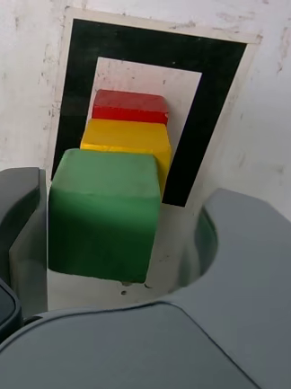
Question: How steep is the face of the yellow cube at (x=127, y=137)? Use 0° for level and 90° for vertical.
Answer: 89°

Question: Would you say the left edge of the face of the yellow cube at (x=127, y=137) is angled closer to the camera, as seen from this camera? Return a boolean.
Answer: true

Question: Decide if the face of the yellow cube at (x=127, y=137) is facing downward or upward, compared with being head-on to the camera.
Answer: up

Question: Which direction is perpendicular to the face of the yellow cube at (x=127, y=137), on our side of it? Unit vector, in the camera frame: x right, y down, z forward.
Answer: [0.16, -0.89, -0.42]

